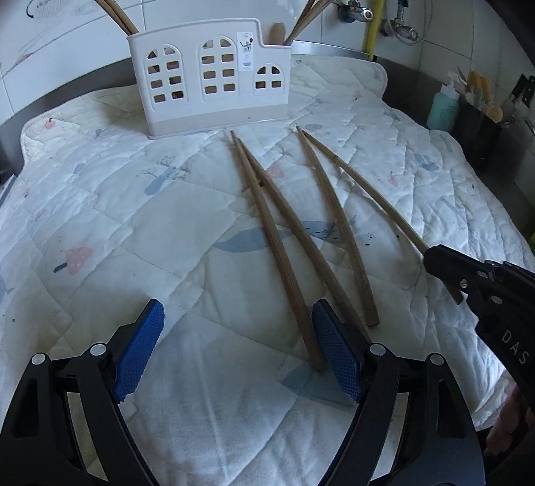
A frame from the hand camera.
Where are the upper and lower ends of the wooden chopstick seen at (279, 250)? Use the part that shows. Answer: (230, 131) and (320, 371)
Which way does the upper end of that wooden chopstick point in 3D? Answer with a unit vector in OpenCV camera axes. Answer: [-0.27, -0.78, 0.57]
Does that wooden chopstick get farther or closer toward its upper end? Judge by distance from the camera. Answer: Farther
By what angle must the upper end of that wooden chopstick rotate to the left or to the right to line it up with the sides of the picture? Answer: Turn it 20 degrees right
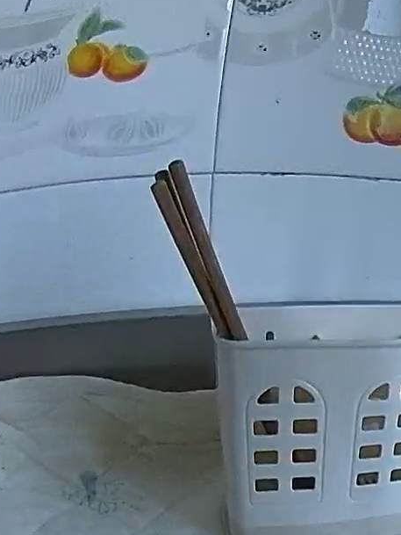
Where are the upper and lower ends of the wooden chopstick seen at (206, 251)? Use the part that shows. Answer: (173, 160) and (242, 340)
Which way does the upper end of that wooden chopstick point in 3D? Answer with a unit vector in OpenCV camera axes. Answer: [-0.35, -0.81, -0.48]
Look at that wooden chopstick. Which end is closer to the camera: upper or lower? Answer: Upper
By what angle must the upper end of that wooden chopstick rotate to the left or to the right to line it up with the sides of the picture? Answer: Turn it 21 degrees right
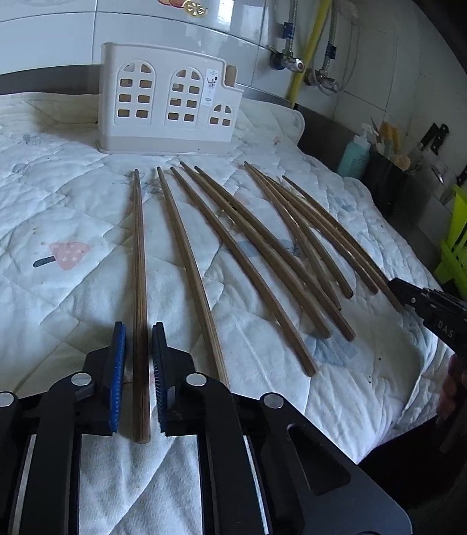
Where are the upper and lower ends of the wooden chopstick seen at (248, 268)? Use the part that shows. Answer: (169, 168) and (314, 375)
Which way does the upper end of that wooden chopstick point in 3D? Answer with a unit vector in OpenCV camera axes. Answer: [-0.49, -0.71, 0.50]
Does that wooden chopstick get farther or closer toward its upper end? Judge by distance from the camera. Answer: Farther
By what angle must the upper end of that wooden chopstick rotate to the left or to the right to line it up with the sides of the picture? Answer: Turn it 35 degrees right
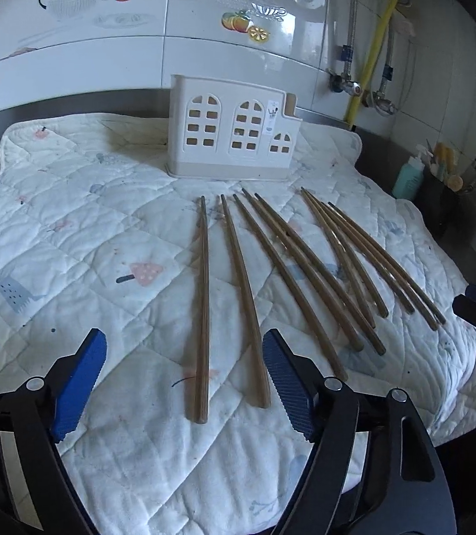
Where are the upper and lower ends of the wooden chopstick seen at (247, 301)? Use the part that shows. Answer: (222, 194) and (266, 408)
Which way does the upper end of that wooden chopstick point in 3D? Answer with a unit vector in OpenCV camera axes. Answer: [-0.16, -0.72, 0.68]
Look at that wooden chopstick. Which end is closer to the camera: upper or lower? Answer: Lower
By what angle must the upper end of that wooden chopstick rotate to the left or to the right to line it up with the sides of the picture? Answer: Turn it 12 degrees right
